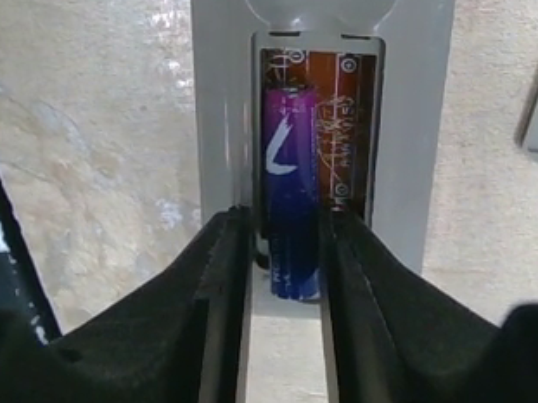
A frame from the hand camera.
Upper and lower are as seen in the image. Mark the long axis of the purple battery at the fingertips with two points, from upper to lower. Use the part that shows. (289, 88) and (294, 298)
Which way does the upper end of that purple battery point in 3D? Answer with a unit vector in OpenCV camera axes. (-0.03, -0.91, -0.40)
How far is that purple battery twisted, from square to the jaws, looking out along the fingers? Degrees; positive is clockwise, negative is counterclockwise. -2
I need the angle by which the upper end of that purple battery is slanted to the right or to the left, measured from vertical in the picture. 1 degree to the left
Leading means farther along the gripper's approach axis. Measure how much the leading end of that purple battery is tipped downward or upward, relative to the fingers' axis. 56 degrees upward
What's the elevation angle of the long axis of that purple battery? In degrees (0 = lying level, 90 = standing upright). 15 degrees
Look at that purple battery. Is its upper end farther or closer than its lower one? Closer
